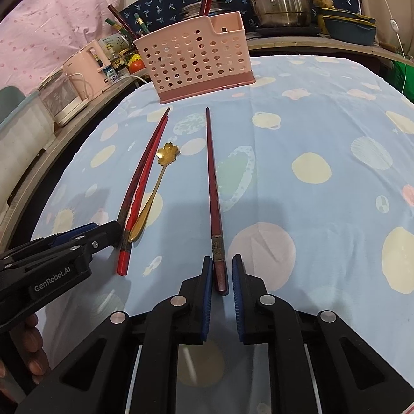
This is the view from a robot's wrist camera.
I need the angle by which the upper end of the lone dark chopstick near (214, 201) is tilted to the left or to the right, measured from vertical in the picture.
To the left by 5°
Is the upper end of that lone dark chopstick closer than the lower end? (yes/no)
No
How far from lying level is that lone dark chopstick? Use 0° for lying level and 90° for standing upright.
0°
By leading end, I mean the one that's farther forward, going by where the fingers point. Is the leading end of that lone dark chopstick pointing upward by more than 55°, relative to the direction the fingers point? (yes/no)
No
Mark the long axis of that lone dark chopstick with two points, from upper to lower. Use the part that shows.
(207, 107) and (222, 296)
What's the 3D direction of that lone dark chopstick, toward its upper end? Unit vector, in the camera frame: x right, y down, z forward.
[-0.04, -0.80, 0.60]
